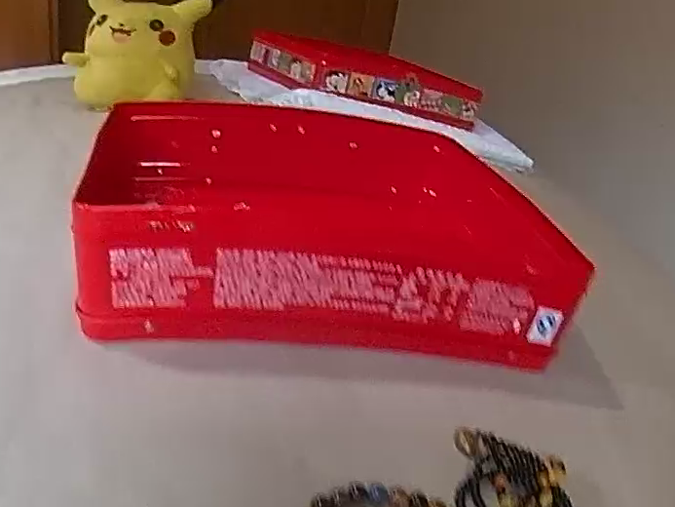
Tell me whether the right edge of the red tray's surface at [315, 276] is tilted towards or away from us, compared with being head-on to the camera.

away

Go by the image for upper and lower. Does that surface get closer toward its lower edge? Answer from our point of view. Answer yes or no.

no

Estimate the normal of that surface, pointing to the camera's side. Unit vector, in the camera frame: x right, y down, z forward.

[0.21, 0.43, -0.88]

